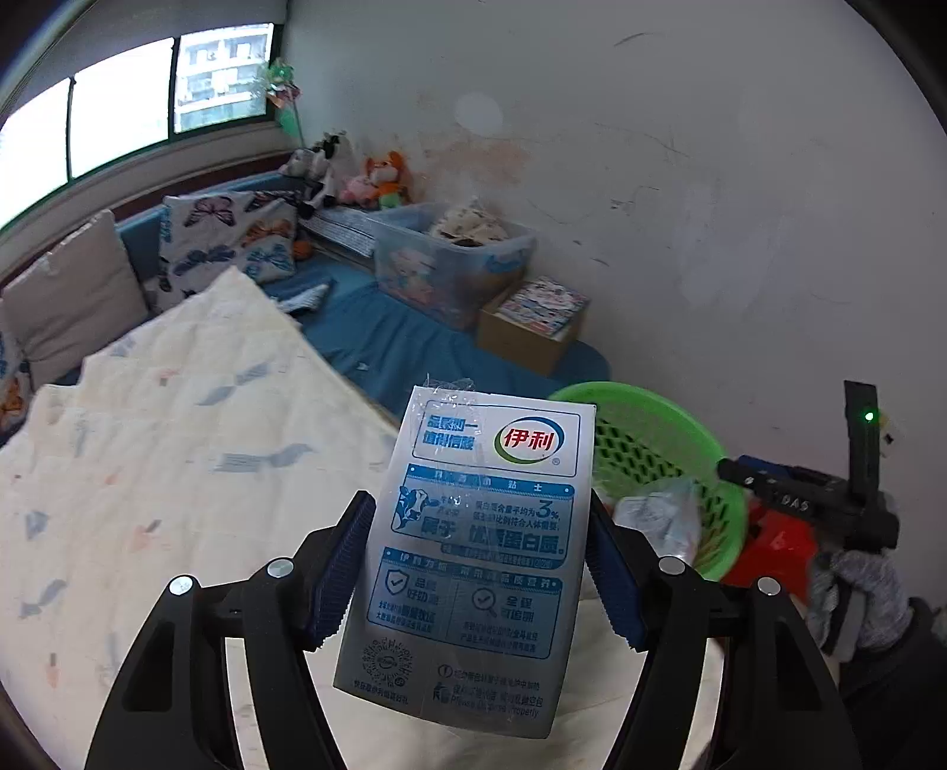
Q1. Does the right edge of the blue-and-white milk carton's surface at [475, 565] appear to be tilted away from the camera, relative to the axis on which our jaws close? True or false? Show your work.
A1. Normal (right, down, forward): x=-0.12, y=-0.58, z=-0.81
Line between the fingertips: x=1.00, y=0.01, z=0.02
Result: False

